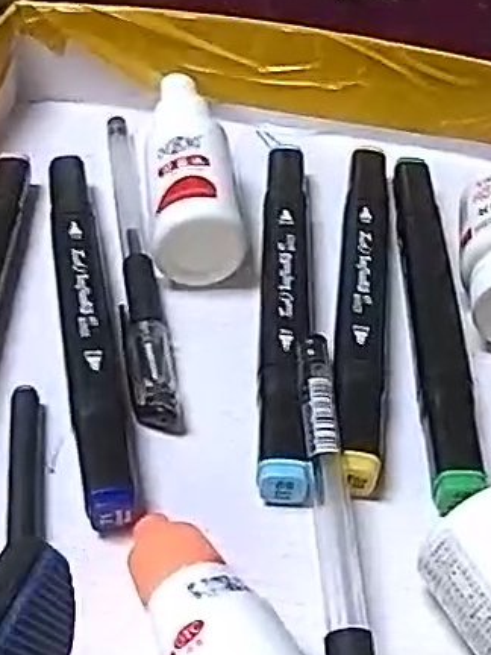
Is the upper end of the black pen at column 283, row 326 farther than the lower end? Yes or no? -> yes
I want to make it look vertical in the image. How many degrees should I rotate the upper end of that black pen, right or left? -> turn it left by 1 degree
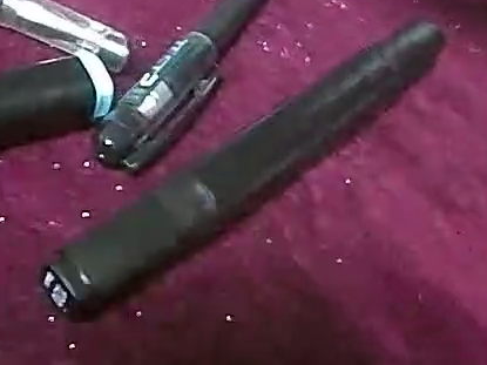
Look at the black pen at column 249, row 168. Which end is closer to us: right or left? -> the left end
